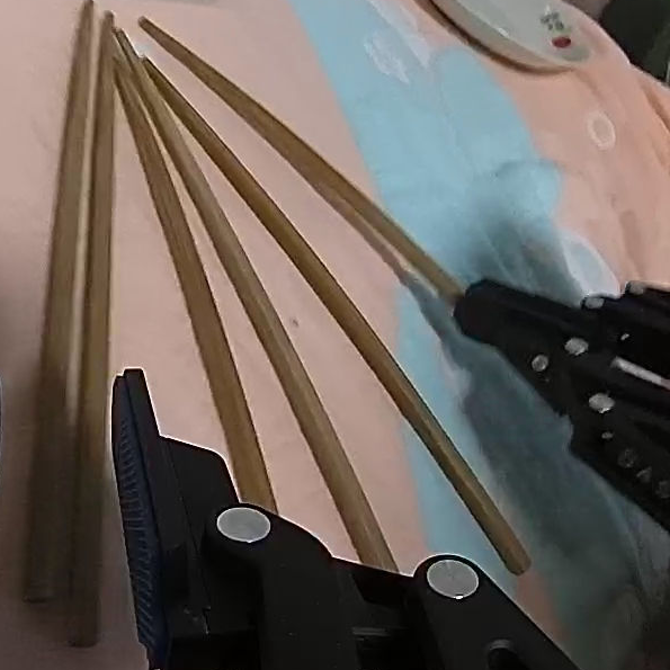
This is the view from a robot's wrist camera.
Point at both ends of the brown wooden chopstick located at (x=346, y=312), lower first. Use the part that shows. (x=523, y=573) and (x=143, y=63)
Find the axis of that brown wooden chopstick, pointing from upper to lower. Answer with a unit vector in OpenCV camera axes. [0.60, 0.79, -0.09]
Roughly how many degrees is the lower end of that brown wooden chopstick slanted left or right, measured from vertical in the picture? 37 degrees right
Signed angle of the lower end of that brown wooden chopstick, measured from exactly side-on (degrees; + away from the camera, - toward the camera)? -7
